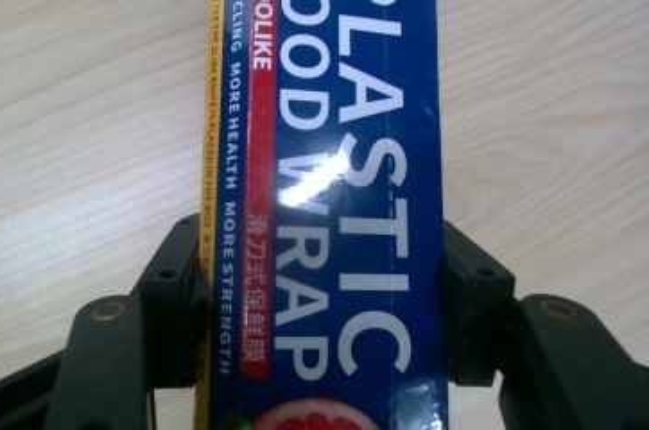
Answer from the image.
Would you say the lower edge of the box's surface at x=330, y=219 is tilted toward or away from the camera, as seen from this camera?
Toward the camera.
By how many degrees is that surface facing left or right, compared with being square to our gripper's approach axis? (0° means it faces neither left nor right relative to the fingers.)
8° right.
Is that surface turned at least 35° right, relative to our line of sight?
No.
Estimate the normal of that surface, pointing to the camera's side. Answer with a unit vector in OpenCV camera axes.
(0.26, -0.17, -0.95)
